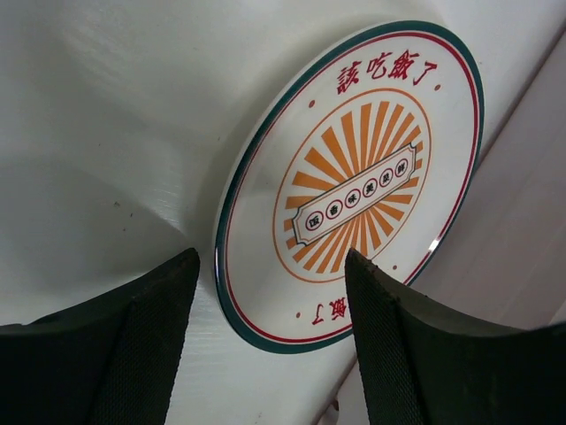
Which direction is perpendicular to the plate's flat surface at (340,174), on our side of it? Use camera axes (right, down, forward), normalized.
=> x=0.53, y=0.45, z=-0.72
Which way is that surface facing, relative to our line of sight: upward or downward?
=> down
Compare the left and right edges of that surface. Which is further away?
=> right
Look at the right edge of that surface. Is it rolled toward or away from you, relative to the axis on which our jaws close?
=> away
